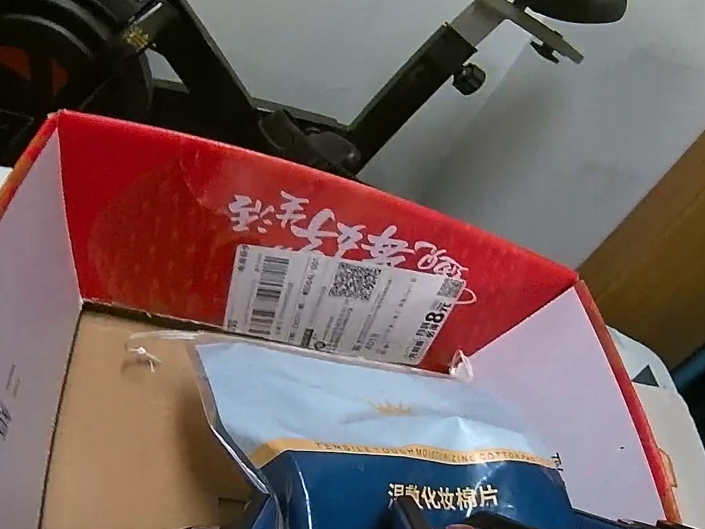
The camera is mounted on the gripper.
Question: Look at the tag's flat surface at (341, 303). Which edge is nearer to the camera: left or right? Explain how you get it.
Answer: Normal (right, down, forward): x=0.13, y=0.62, z=-0.77
Result: The left edge

